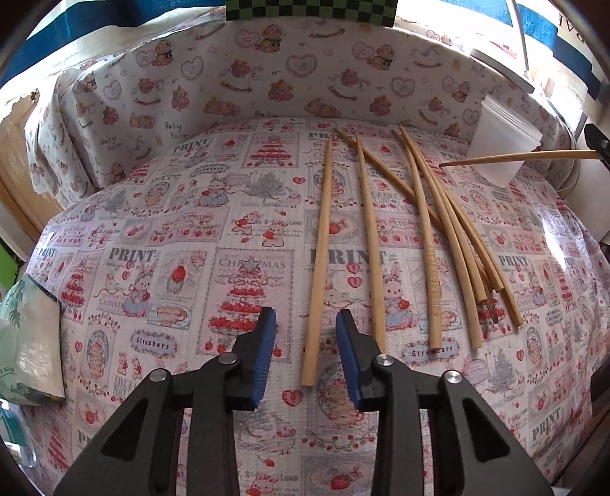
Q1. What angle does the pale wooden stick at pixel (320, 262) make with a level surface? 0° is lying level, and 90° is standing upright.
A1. 0 degrees

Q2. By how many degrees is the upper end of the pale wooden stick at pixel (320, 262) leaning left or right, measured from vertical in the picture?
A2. 5 degrees right

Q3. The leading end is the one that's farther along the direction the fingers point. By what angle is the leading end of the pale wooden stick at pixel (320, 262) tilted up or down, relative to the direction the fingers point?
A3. 42 degrees up

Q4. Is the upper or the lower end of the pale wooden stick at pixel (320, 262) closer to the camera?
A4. The lower end

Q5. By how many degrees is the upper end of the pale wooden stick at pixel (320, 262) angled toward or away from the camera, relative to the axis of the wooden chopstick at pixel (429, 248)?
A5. 3 degrees away from the camera

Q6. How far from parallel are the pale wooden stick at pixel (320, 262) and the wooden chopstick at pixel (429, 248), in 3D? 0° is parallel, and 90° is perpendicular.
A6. 4 degrees

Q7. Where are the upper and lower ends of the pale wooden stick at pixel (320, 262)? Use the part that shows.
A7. (330, 137) and (307, 386)

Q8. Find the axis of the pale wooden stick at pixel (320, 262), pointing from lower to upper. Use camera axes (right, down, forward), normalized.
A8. [0.11, -0.81, 0.57]

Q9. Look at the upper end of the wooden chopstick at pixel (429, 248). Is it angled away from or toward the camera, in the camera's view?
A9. Away from the camera

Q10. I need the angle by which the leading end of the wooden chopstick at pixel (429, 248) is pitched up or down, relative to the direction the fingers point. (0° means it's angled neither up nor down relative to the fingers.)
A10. 44 degrees up

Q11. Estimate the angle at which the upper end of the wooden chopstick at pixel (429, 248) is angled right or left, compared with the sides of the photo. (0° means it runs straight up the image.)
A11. 7 degrees left

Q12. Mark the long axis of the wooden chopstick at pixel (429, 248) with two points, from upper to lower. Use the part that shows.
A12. (408, 148) and (434, 350)

